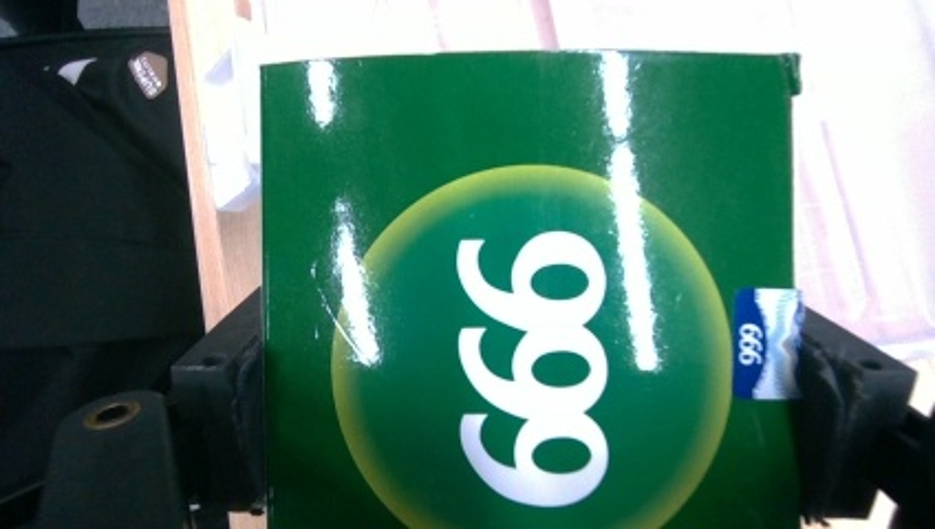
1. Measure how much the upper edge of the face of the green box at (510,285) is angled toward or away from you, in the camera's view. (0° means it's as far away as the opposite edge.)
toward by 4°
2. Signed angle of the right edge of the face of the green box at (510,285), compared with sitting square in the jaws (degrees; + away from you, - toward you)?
-1
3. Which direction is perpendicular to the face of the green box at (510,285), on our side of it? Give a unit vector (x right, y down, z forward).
(-0.01, 0.02, -1.00)
